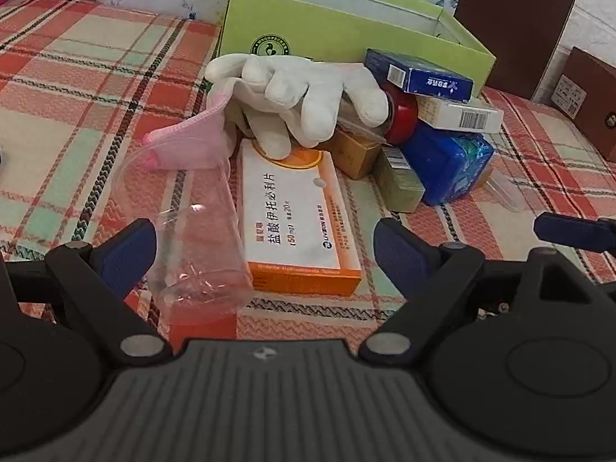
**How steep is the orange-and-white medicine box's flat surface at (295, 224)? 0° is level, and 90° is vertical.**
2 degrees.

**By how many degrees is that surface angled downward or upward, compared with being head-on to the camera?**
Up by 44 degrees.

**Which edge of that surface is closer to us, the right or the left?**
Left.

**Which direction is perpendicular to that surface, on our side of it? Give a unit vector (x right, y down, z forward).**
x=0.30, y=-0.66, z=-0.69

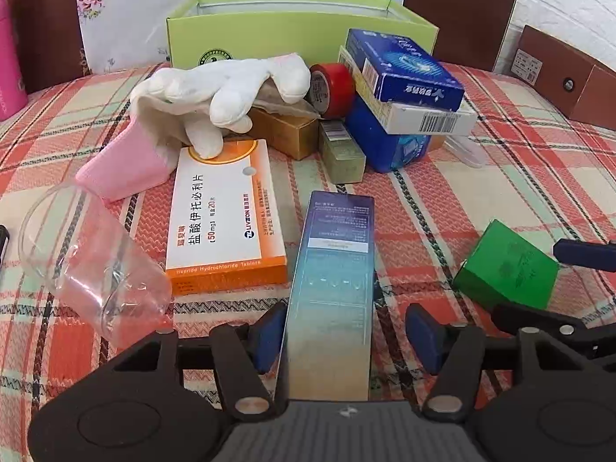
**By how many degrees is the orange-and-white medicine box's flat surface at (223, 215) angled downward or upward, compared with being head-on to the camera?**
Up by 43 degrees.

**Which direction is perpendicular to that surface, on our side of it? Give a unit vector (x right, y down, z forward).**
x=0.07, y=-0.64, z=-0.76

